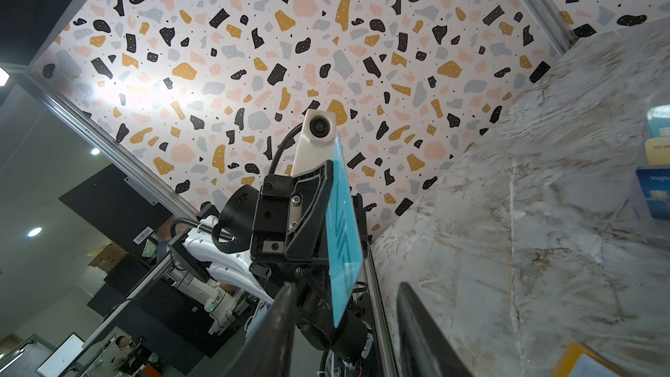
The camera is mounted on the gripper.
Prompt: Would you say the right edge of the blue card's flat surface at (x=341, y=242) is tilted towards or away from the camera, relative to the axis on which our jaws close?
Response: Towards the camera

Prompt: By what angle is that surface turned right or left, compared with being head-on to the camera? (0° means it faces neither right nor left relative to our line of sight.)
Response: Left by 75°

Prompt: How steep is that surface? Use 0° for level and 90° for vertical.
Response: 36°

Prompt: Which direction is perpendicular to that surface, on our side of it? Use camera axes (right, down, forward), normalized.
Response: x=-0.97, y=-0.10, z=-0.22

